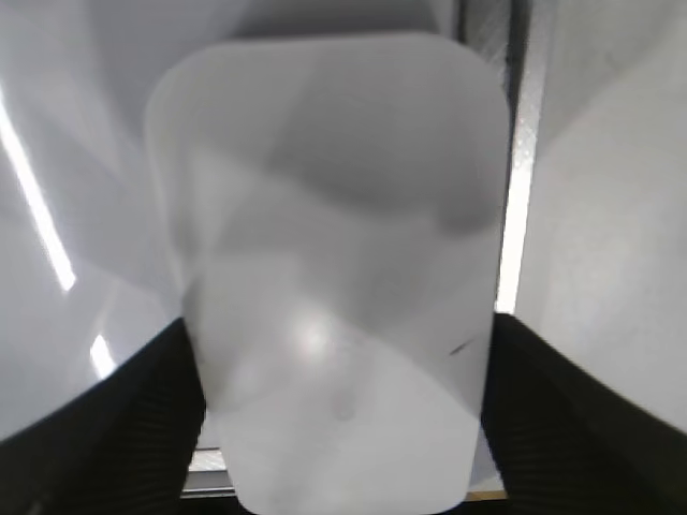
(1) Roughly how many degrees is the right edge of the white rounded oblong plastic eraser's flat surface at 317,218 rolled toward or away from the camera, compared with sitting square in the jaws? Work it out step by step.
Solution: Normal (right, down, forward): [-0.02, 0.46, -0.89]
Line between the fingertips: [1.00, -0.01, 0.02]
Result: Toward by 3°
